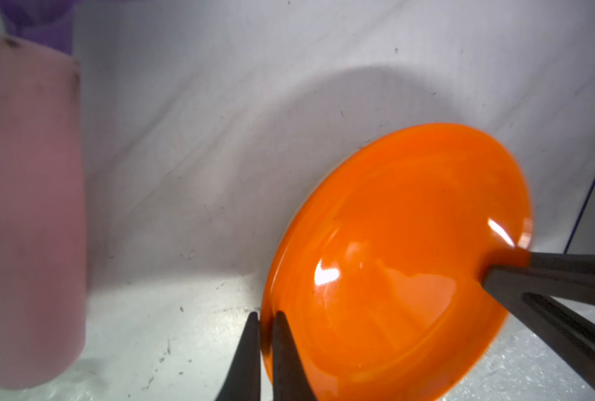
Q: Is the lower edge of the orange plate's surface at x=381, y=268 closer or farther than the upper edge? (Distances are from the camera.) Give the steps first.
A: Normal (right, down, forward): (0.32, 0.23, -0.92)
Result: Farther.
